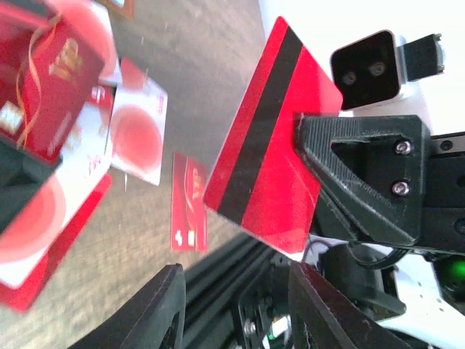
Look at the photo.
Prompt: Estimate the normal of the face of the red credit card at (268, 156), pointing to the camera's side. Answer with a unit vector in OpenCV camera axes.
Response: x=0.58, y=-0.10, z=-0.81

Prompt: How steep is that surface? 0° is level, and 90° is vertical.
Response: 29 deg

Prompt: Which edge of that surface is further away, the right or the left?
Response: the right edge

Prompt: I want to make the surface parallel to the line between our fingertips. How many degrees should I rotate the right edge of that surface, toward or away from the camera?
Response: turn it toward the camera by 37 deg

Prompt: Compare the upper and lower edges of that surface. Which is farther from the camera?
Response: the upper edge

